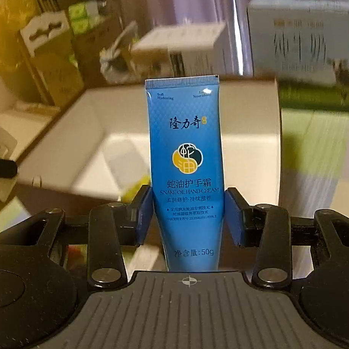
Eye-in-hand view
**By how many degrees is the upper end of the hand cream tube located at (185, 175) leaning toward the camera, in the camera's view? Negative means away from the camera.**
3

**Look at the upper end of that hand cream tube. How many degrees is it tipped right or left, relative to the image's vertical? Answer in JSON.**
{"direction": "left", "degrees": 2}

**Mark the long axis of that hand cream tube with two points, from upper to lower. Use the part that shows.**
(181, 76) and (189, 272)

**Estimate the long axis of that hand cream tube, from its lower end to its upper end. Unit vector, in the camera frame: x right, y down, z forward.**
[-0.04, -1.00, -0.04]

